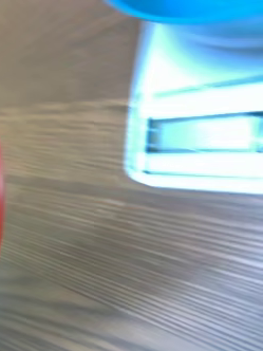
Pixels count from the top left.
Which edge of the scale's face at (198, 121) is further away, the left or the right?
left
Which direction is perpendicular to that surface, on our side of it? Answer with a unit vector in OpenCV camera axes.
[-0.46, -0.07, -0.89]
